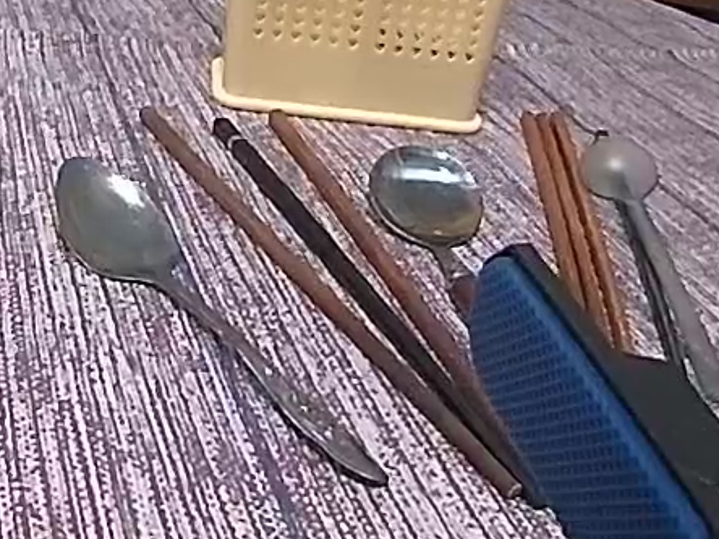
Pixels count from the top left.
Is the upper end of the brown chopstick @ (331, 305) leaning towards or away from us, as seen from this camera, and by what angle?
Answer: 44 deg away.
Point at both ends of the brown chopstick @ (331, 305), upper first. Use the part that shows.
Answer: (143, 110) and (518, 495)
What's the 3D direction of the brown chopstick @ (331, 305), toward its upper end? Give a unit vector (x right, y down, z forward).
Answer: [-0.56, -0.52, 0.65]
